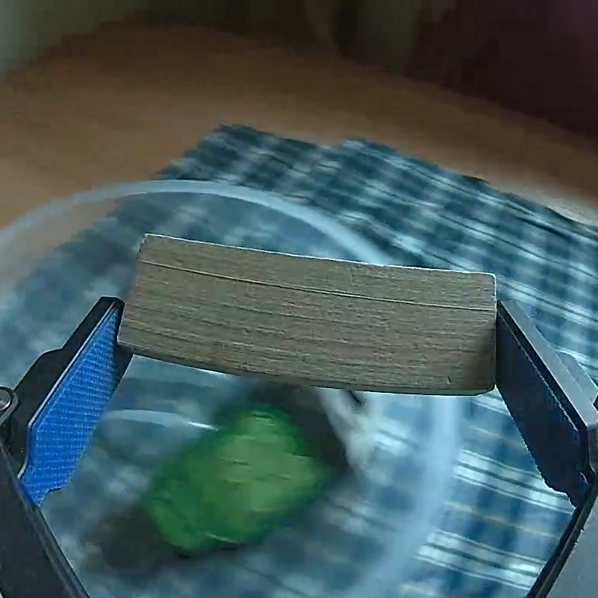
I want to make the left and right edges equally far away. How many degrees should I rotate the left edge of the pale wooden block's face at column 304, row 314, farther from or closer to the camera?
0°
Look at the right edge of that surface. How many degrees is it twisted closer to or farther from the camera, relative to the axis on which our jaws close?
1° closer to the camera
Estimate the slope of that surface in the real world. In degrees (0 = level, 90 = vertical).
26°
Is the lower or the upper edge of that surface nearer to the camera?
The lower edge
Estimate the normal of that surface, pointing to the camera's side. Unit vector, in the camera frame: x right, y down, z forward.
(-0.01, -0.25, -0.97)
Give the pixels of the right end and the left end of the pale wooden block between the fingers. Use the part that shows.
column 498, row 338 and column 124, row 292
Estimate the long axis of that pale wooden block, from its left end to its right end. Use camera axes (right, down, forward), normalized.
(0.99, 0.13, -0.05)
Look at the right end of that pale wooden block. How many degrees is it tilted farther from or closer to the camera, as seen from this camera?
1° closer to the camera
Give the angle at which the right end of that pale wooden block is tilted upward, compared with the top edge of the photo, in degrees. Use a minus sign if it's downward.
-7
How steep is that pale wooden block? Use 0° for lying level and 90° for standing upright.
2°
